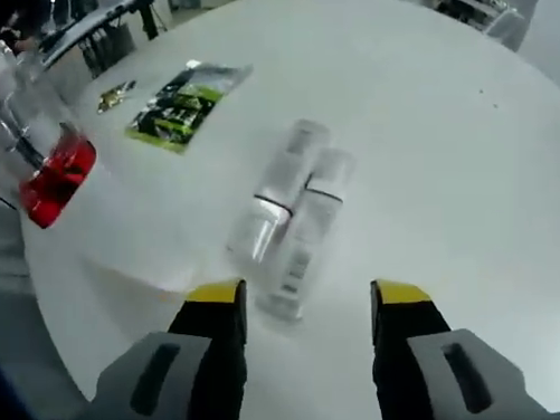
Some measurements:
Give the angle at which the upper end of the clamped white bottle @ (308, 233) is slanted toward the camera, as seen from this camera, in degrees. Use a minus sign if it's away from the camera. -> -20
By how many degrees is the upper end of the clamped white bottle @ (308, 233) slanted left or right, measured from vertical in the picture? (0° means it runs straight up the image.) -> right by 20 degrees
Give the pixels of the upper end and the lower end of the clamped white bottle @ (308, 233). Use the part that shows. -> (337, 149) and (277, 317)
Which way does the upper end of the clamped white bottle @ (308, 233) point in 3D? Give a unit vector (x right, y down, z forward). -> (0.37, -0.86, 0.35)
